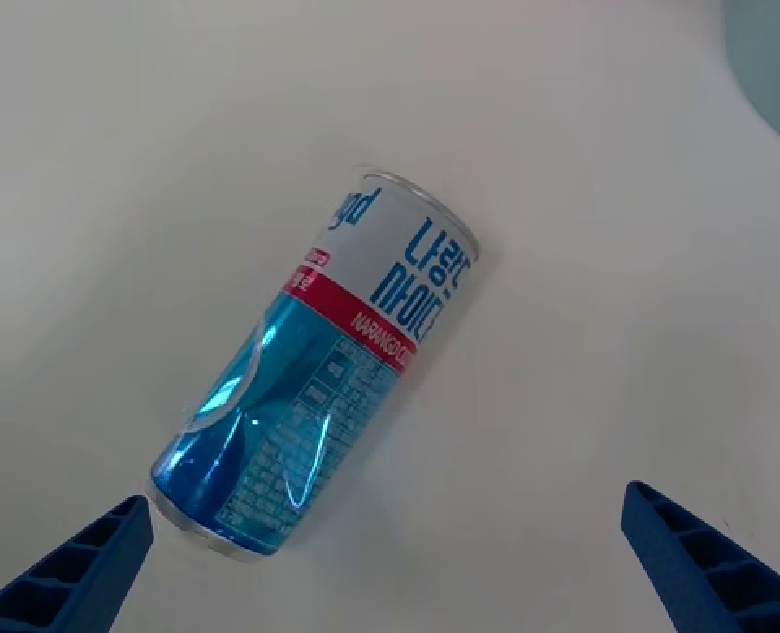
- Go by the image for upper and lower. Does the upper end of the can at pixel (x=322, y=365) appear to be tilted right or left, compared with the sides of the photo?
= Right
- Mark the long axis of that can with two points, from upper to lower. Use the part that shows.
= (x=433, y=197) and (x=204, y=543)
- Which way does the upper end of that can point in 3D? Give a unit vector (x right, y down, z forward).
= (0.55, -0.83, 0.08)
